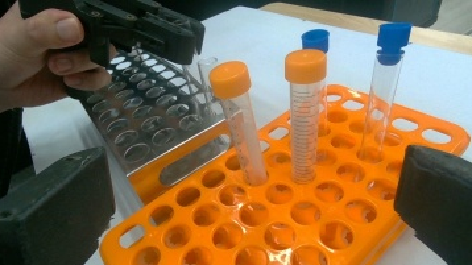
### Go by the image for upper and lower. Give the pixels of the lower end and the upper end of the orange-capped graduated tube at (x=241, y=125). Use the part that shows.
(x=257, y=185) and (x=225, y=62)

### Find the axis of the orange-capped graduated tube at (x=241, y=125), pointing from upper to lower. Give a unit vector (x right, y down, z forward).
x=0.21, y=0.74, z=0.63

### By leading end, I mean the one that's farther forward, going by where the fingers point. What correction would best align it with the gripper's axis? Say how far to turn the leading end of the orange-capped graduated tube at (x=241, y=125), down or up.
turn it 63 degrees up

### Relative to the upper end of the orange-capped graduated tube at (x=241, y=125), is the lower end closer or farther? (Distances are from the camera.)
farther

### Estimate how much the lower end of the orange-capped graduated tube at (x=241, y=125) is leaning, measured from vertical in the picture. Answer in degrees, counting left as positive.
-14

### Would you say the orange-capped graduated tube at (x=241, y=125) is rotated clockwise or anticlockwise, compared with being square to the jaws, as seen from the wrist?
anticlockwise

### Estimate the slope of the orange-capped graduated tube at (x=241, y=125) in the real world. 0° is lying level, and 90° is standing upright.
87 degrees

